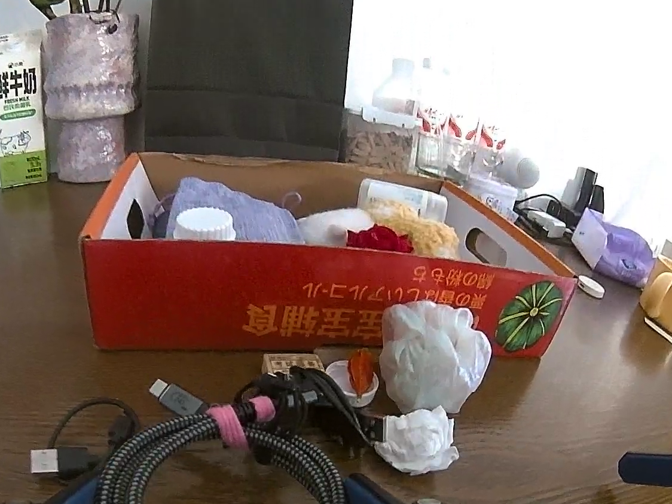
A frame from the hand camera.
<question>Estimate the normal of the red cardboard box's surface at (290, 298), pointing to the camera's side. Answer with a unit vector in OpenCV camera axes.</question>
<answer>x=0.25, y=0.45, z=-0.85</answer>
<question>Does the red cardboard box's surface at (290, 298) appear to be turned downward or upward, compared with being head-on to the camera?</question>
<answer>down</answer>
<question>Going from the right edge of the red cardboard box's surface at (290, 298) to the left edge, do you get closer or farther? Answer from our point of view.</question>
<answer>closer</answer>
